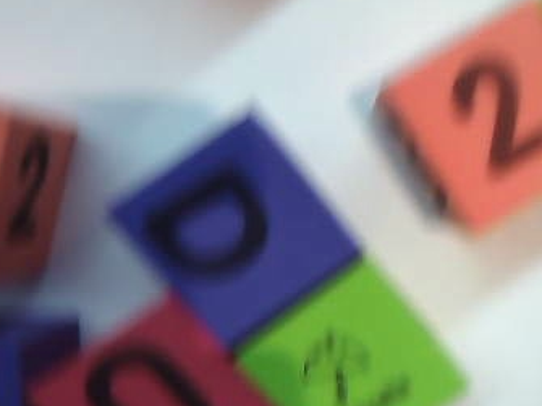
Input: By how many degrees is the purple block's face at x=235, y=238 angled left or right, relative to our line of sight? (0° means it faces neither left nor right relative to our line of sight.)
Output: left by 7 degrees
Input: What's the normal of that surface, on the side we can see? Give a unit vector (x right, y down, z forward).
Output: [-0.07, 0.00, -1.00]
